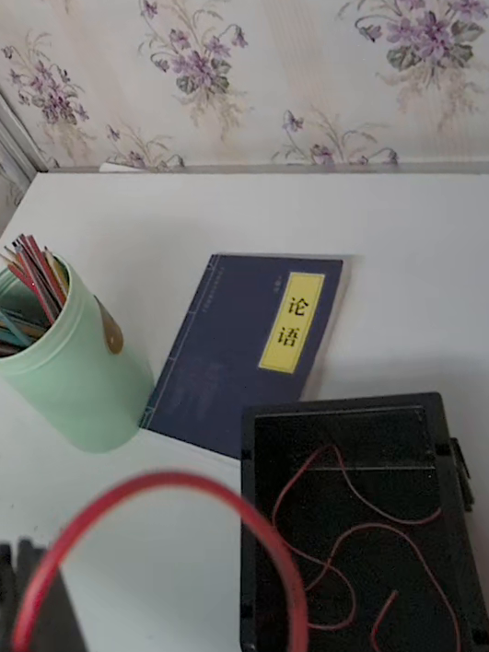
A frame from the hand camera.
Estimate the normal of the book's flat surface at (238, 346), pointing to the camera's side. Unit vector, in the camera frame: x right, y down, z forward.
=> (-0.34, -0.53, -0.78)
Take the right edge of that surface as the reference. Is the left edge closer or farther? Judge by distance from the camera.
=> farther
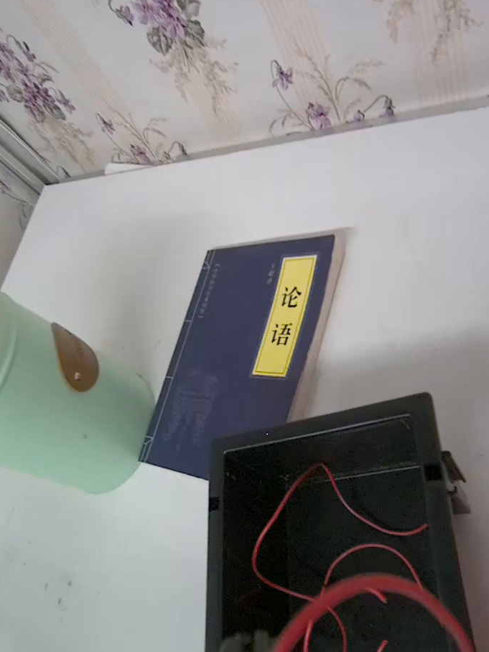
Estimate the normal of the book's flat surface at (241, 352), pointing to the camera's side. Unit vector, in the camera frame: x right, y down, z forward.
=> (-0.53, -0.45, -0.72)
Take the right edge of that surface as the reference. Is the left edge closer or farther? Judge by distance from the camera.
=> farther
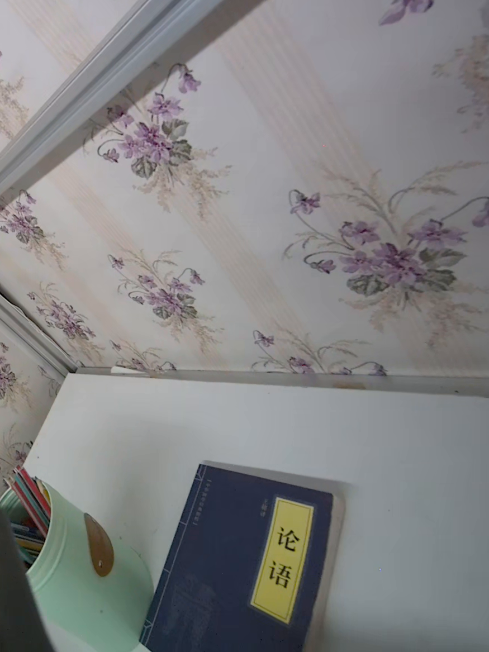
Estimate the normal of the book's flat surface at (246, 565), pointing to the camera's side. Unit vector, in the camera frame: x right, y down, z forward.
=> (-0.48, -0.59, -0.65)
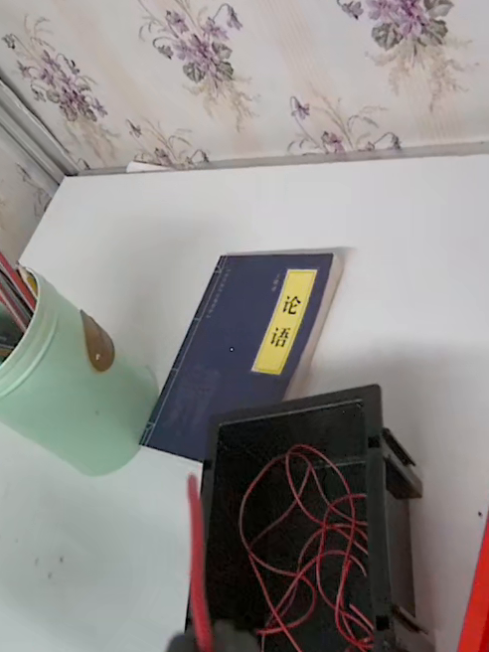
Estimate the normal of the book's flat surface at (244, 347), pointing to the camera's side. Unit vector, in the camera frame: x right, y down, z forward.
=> (-0.51, -0.50, -0.70)
